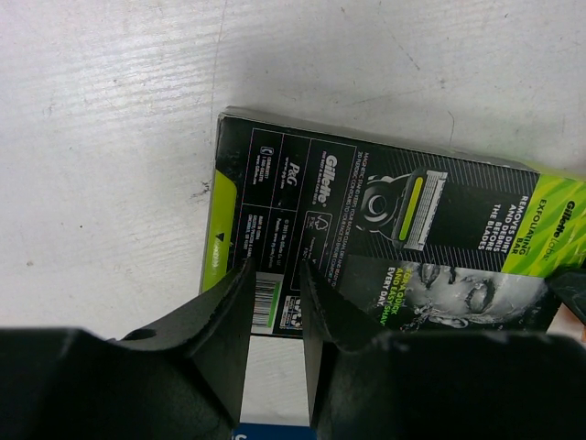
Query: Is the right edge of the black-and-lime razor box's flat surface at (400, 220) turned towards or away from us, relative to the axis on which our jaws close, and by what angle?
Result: 7 degrees away
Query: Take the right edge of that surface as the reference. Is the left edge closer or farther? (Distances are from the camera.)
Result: closer
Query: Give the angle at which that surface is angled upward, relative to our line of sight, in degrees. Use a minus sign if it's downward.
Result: -21
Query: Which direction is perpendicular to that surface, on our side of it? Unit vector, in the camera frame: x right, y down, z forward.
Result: x=0.12, y=0.33, z=-0.94
